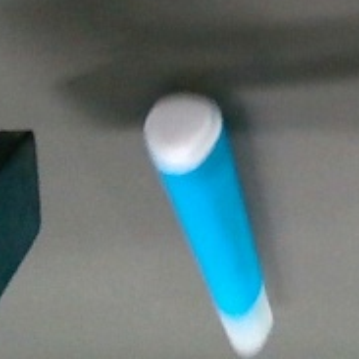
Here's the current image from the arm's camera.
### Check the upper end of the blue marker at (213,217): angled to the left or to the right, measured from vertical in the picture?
to the left

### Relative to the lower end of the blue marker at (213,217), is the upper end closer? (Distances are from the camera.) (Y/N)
Y

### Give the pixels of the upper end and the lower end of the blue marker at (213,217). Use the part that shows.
(171,95) and (259,352)

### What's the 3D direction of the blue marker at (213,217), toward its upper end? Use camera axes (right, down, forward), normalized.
x=-0.19, y=-0.45, z=-0.88

